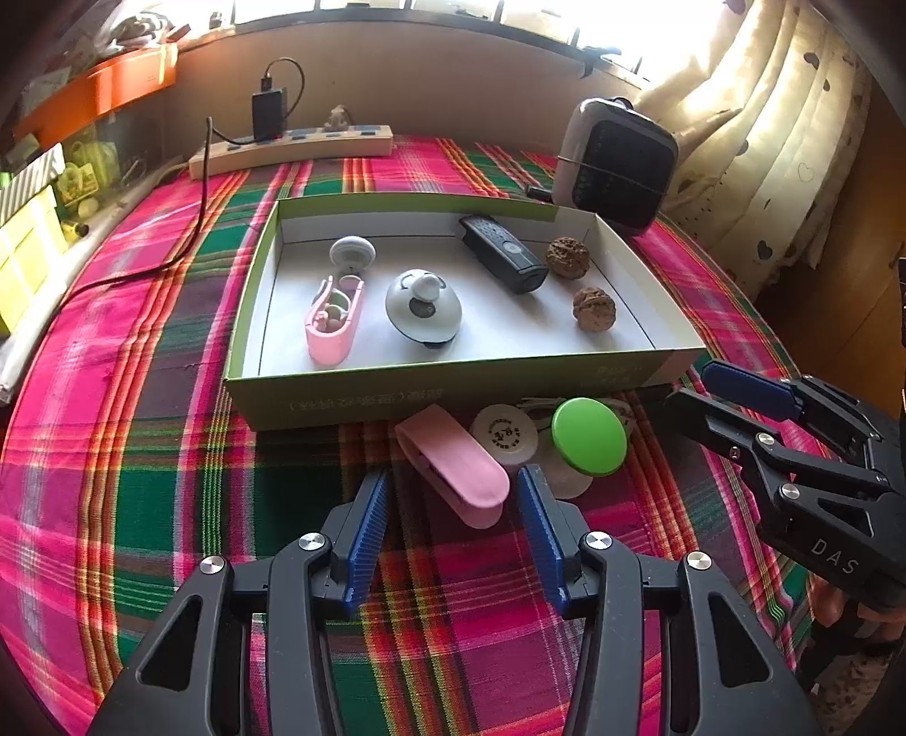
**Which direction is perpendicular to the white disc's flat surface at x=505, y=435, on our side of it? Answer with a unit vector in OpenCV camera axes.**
x=0.19, y=-0.60, z=-0.78

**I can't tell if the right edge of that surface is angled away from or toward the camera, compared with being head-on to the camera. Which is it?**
away from the camera

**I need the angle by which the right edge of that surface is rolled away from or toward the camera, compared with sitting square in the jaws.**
away from the camera by 10°

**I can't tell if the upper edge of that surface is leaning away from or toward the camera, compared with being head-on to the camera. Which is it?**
away from the camera

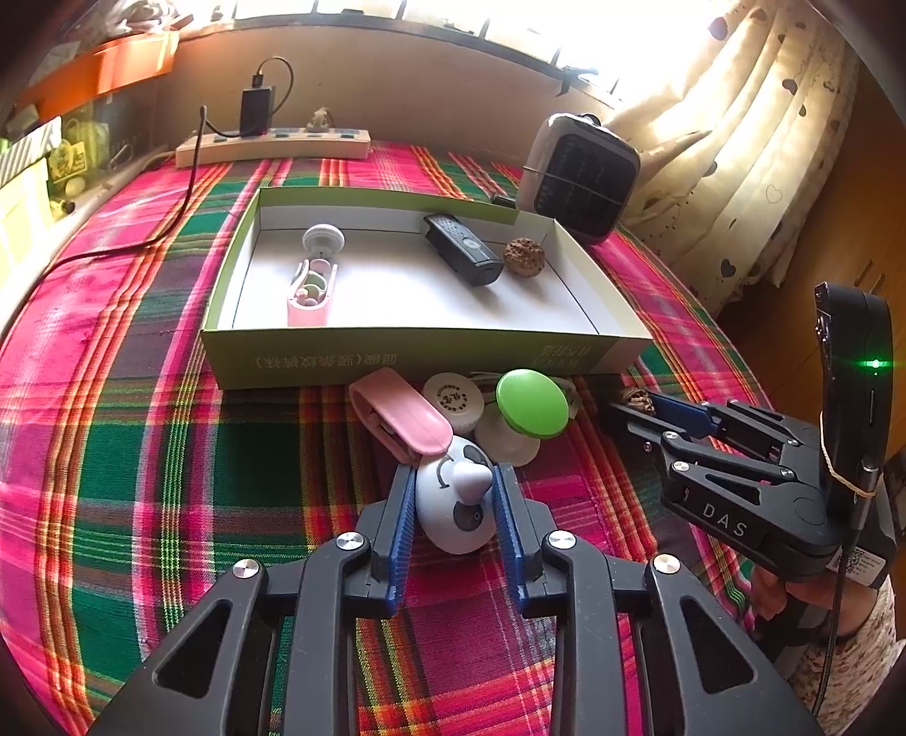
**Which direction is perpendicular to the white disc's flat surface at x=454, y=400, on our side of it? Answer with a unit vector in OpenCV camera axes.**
x=0.29, y=-0.63, z=-0.72

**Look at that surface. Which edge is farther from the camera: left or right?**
the right edge

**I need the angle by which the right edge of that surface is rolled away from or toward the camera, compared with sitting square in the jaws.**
away from the camera by 16°

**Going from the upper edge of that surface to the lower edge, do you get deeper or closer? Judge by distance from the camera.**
closer

